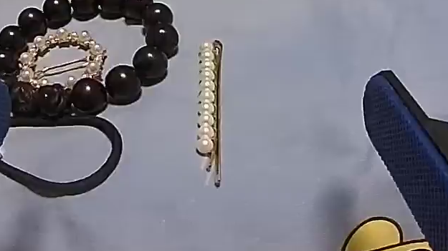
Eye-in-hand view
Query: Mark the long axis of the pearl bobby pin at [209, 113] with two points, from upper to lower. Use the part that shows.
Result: [209, 40] and [209, 187]
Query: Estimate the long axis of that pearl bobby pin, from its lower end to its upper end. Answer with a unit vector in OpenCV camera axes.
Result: (-0.03, -0.83, 0.55)
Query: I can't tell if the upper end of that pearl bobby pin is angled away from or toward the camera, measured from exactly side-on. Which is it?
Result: Away from the camera
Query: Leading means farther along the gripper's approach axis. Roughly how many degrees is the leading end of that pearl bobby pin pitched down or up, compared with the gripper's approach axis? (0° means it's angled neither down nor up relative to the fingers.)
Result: Up by 20 degrees
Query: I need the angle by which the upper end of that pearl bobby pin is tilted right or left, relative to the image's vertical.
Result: 0 degrees
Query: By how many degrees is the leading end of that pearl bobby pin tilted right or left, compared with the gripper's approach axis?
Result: Right by 2 degrees
